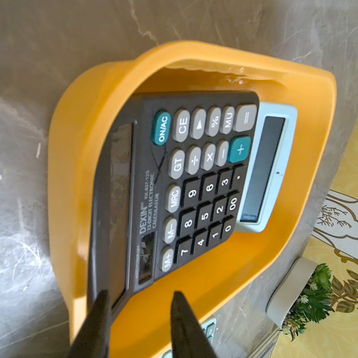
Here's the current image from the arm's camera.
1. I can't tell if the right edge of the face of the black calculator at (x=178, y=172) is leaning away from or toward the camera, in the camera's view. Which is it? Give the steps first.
Normal (right, down, forward): [0.70, 0.37, -0.62]
Result: Away from the camera
